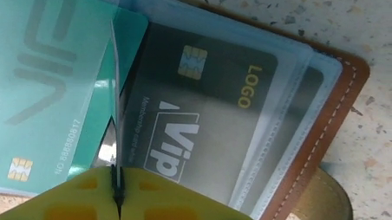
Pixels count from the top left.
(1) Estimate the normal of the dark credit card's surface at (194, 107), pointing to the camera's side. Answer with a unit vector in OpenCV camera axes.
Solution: (0.06, 0.36, -0.93)
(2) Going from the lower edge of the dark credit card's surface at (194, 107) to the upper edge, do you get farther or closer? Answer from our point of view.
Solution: closer
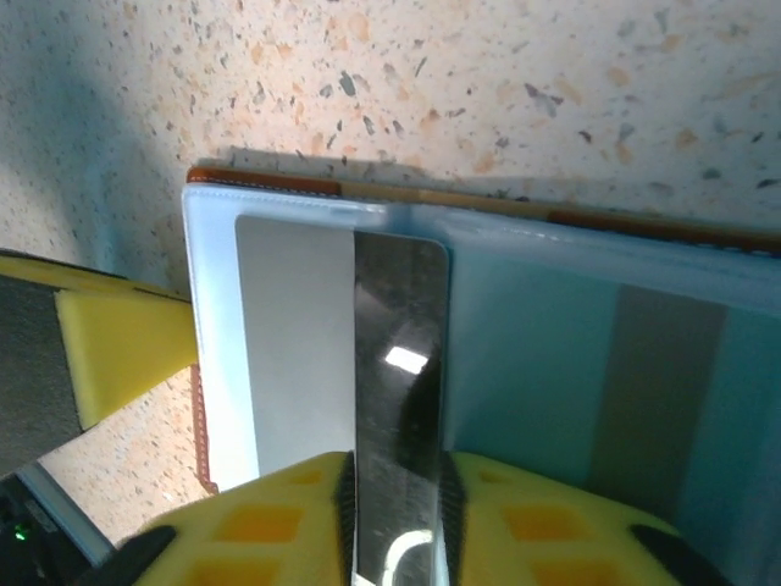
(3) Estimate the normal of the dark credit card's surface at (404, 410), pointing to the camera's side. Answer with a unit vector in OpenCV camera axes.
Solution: (-0.54, 0.23, -0.81)
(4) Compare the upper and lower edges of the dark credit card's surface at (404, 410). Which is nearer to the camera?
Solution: upper
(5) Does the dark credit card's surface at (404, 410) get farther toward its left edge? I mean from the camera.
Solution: yes
